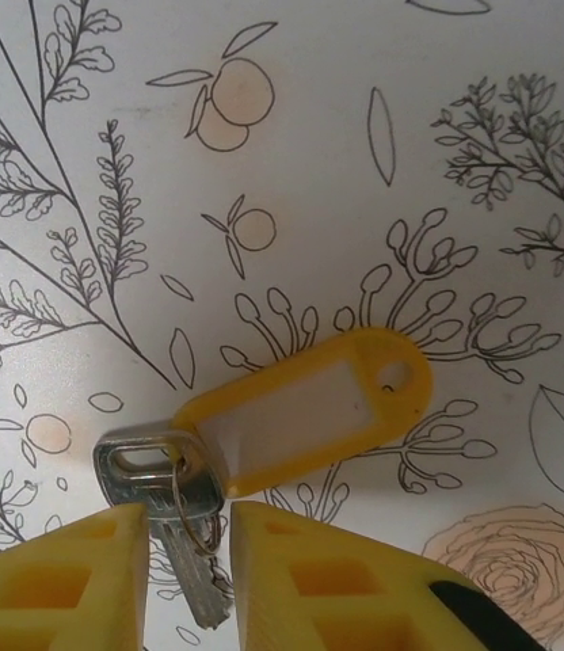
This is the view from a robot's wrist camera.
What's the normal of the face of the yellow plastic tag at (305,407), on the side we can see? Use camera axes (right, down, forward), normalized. [0.09, 0.37, -0.93]
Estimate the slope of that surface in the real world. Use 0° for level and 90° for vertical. 0 degrees
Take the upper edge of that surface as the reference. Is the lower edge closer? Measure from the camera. no
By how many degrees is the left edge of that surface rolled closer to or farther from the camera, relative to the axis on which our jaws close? farther by 5 degrees
